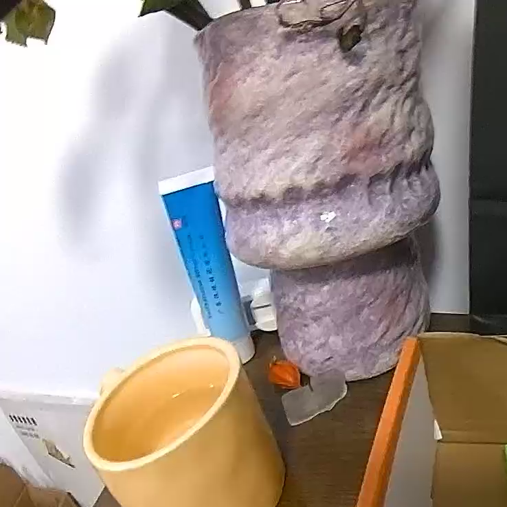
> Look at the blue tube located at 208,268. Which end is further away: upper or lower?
Lower.
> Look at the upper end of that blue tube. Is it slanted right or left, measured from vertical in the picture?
Left.
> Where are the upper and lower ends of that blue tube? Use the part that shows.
181,172 and 243,362
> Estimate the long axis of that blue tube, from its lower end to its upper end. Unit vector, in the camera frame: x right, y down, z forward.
x=-0.31, y=-0.90, z=-0.30
